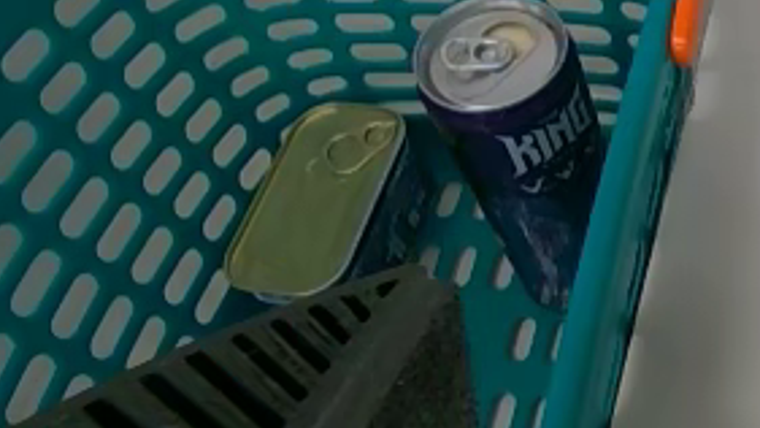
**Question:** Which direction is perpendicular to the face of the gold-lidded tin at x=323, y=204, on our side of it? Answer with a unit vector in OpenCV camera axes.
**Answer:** x=-0.39, y=-0.54, z=-0.74

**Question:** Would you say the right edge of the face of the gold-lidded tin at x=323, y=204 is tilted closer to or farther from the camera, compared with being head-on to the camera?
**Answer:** closer to the camera

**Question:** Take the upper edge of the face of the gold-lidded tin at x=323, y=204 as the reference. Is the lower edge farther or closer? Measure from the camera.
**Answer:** closer

